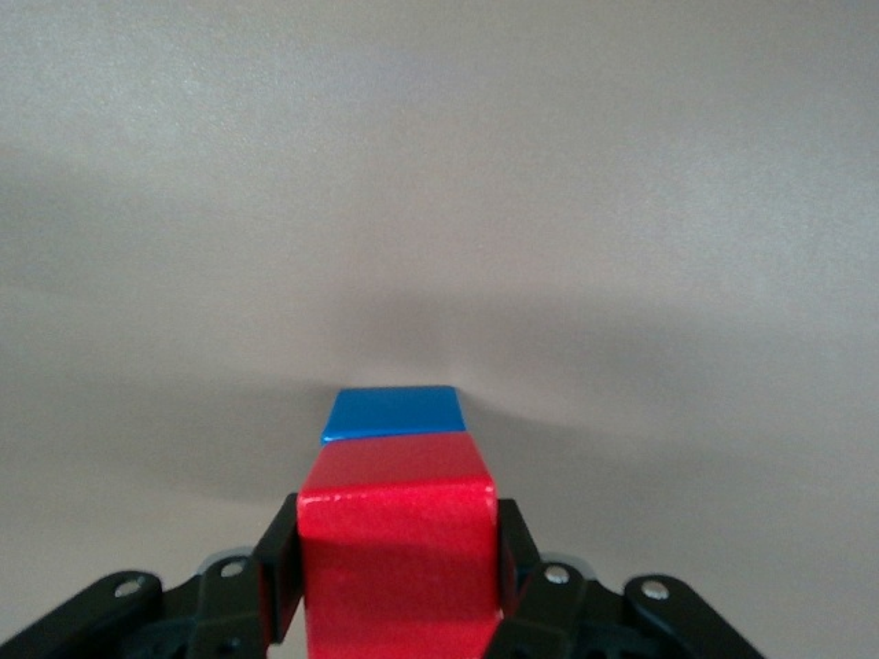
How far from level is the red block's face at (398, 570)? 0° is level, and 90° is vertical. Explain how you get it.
Normal (right, down, forward): (0.04, 0.08, -1.00)
Up: (0.06, 0.21, -0.98)
Result: 8 deg.

